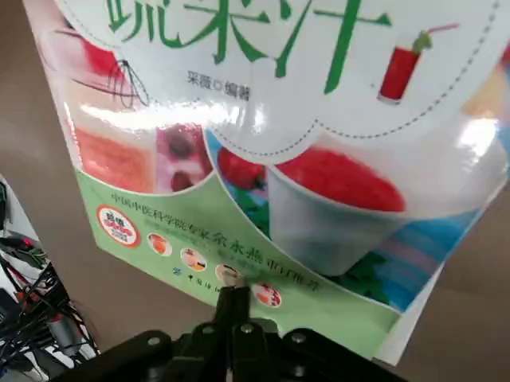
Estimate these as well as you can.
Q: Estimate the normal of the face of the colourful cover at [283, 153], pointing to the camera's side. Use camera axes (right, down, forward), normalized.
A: x=-0.39, y=0.50, z=-0.77
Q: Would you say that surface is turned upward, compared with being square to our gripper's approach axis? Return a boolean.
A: false
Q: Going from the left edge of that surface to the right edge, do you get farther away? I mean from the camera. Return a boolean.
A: false
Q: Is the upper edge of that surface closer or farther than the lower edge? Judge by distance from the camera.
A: closer
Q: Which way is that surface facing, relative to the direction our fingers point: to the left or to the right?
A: to the left
